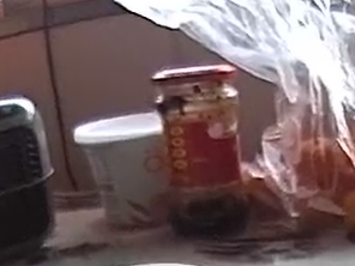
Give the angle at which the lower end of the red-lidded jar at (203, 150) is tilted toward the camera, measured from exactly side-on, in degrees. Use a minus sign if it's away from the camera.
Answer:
-11
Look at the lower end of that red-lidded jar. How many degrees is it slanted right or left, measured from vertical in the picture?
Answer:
right by 4°
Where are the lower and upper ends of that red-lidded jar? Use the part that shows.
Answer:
(209, 235) and (197, 66)
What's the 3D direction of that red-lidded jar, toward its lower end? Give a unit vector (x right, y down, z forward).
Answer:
[0.09, 0.98, 0.16]
